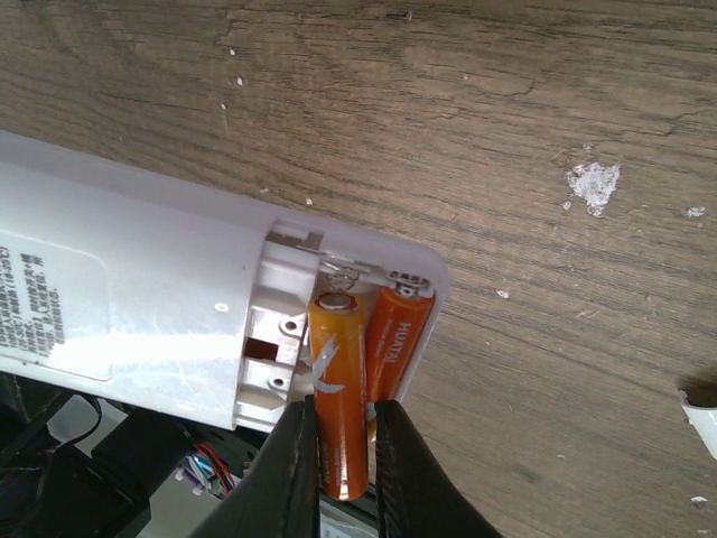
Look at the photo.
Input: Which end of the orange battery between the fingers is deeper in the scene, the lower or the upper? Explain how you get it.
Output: Ends: upper (333, 291); lower (347, 500)
Axis, lower to upper (right, down, forward): (-0.04, -0.95, -0.32)
Result: Lower.
